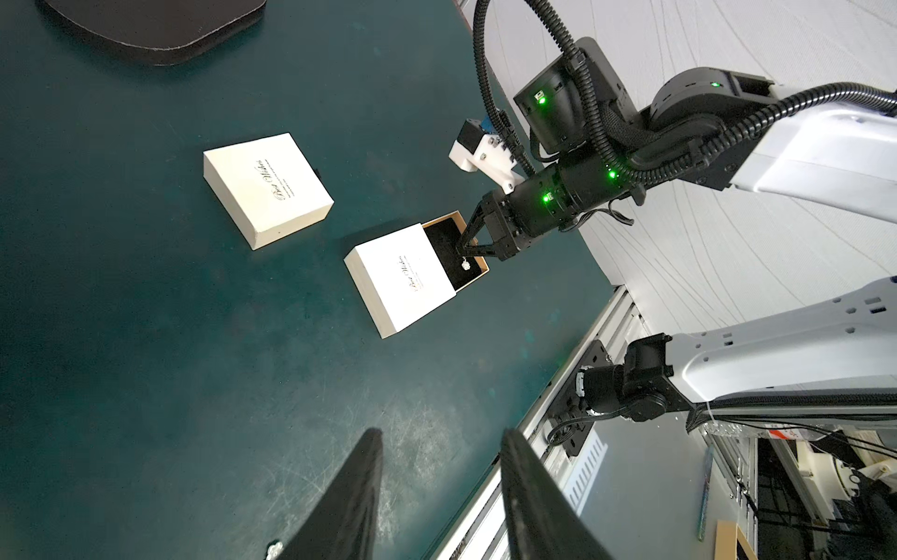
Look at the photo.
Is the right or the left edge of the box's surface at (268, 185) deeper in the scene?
right
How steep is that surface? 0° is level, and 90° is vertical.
1 degree
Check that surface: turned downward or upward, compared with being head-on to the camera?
up
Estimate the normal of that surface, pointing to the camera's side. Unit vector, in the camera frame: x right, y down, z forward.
[0.56, -0.33, -0.76]
